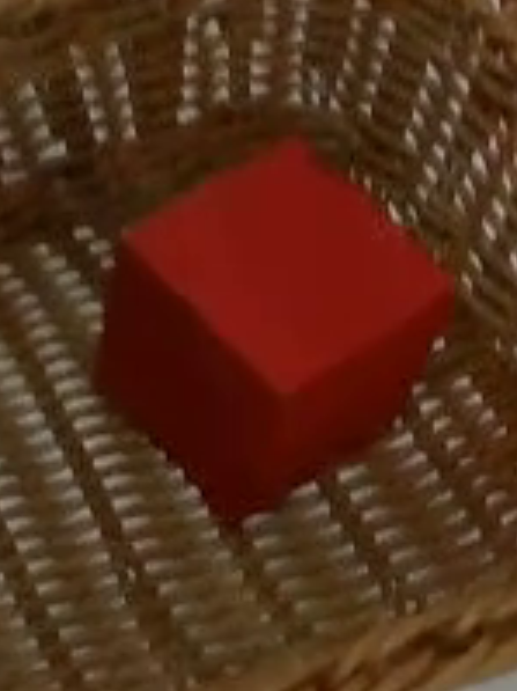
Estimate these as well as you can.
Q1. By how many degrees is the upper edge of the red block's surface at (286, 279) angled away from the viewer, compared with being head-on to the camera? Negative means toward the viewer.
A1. 36

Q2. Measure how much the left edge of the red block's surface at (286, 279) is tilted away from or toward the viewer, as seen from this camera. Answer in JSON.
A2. {"direction": "toward", "degrees": 13}

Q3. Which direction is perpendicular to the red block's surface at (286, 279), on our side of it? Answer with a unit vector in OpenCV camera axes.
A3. [0.18, -0.56, -0.81]

